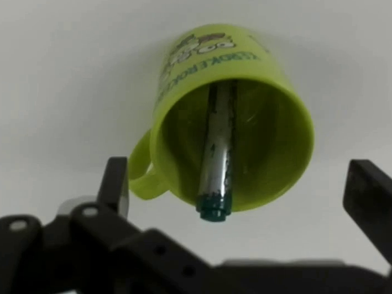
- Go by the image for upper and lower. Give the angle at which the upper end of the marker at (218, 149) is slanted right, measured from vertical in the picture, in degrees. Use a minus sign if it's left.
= 5
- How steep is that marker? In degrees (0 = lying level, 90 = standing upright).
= 56 degrees
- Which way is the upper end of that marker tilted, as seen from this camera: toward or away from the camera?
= away
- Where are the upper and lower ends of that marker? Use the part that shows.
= (224, 79) and (212, 221)
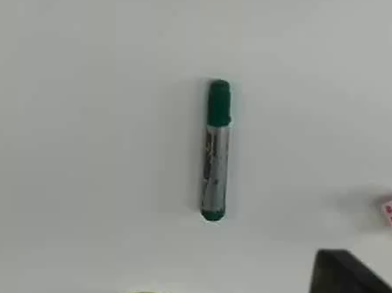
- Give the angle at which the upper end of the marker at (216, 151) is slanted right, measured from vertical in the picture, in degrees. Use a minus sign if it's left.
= 4
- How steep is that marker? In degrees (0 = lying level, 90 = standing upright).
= 2 degrees
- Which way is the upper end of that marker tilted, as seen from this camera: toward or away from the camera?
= toward
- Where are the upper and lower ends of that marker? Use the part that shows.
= (221, 80) and (211, 220)
